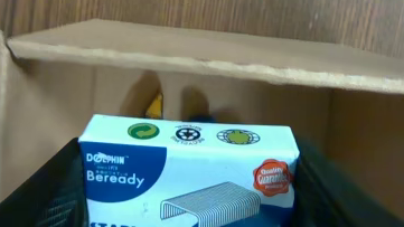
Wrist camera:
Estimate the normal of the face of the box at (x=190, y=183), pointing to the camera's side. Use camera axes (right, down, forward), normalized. x=0.02, y=0.41, z=-0.91
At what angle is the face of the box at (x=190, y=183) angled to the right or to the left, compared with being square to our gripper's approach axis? 0°.
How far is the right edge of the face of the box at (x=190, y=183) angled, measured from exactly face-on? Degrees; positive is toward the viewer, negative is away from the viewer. 0
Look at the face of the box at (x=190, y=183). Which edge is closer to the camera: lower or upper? Upper.
